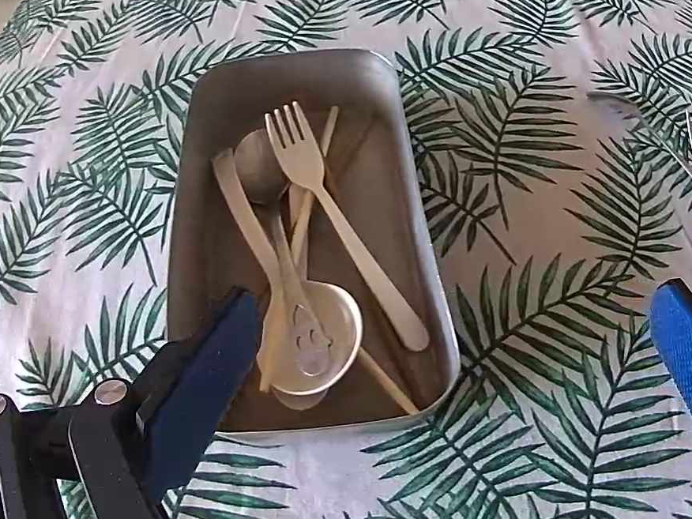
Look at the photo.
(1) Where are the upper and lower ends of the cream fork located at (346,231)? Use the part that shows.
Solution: (274,109) and (424,349)
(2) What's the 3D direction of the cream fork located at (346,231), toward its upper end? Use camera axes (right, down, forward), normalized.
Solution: [-0.51, -0.82, 0.27]
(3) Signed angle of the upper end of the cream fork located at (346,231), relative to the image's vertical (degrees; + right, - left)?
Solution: -32
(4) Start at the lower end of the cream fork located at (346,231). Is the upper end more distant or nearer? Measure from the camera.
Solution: more distant
